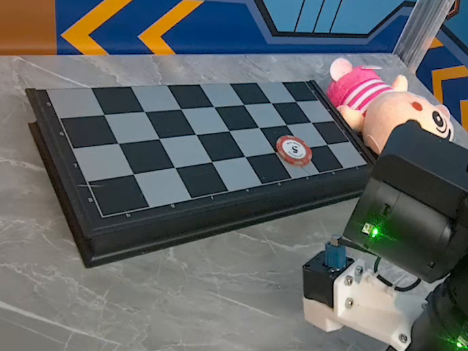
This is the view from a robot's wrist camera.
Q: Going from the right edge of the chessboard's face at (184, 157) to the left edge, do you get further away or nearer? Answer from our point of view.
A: Nearer
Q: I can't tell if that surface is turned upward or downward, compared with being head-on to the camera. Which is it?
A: Up
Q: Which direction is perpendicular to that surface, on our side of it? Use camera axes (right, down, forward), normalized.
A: x=0.23, y=-0.70, z=-0.68
